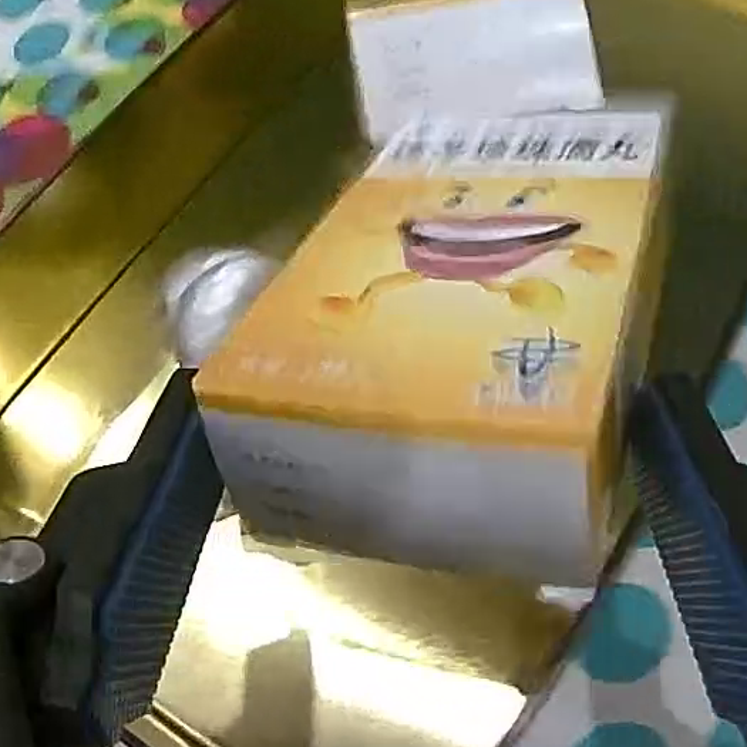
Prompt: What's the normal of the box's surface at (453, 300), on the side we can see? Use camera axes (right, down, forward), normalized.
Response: [-0.14, -0.73, -0.67]

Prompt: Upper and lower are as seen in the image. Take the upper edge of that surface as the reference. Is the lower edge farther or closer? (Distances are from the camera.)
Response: closer

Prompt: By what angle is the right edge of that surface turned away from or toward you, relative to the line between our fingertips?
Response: toward me by 6°

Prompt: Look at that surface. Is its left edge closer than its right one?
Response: nope

